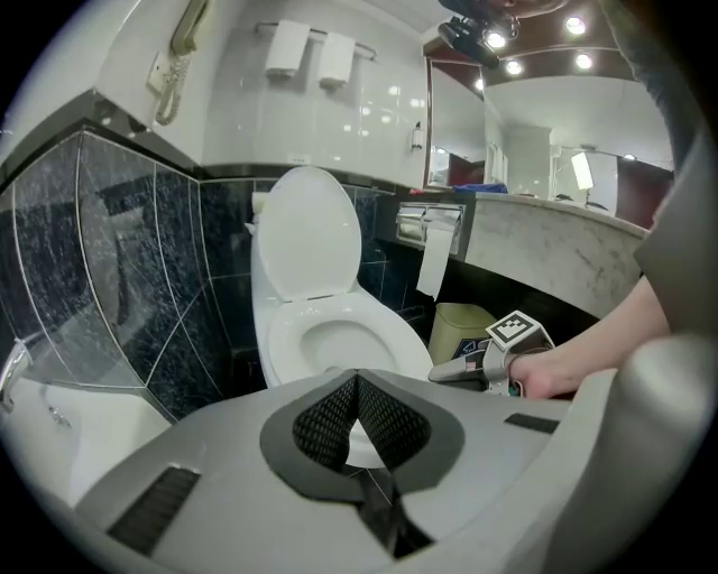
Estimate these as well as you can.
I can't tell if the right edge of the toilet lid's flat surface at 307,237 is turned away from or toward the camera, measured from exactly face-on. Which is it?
Away from the camera.

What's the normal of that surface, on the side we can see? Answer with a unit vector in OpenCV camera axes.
x=0.49, y=0.14, z=-0.86

